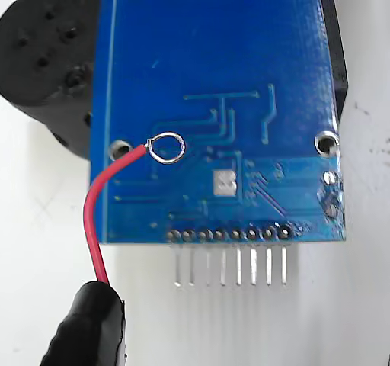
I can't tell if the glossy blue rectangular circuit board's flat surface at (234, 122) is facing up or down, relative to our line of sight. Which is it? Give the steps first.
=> Normal (right, down, forward): [-0.12, -0.26, -0.96]
Result: Up
